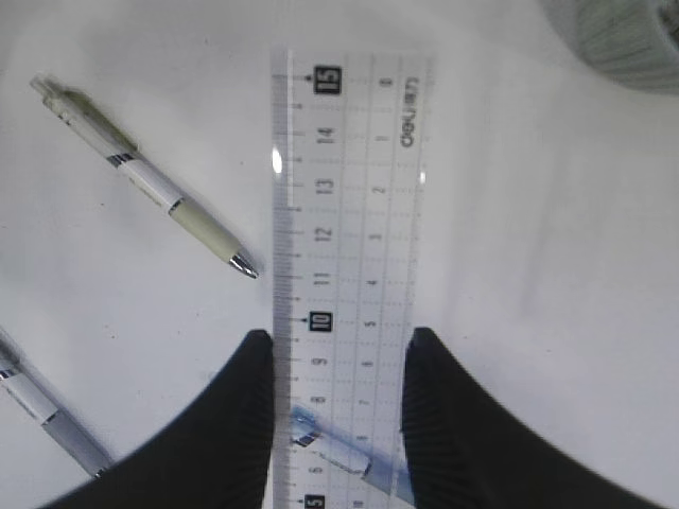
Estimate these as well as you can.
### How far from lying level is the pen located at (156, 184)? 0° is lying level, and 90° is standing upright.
0°

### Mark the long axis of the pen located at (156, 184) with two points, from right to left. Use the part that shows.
(257, 276) and (36, 75)

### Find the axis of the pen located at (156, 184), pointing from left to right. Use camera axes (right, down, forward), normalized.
[0.73, 0.68, 0.06]

